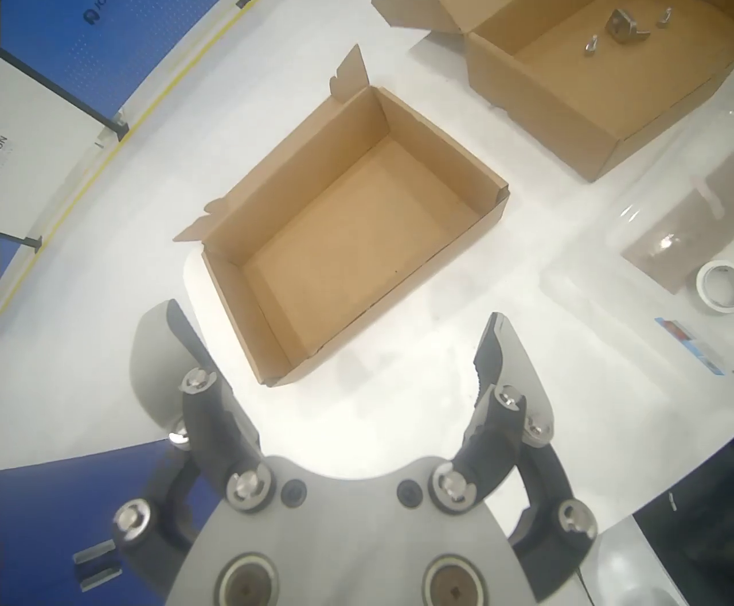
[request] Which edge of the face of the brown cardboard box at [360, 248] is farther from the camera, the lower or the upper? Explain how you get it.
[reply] Normal (right, down, forward): x=-0.32, y=-0.22, z=-0.92
Result: Upper.
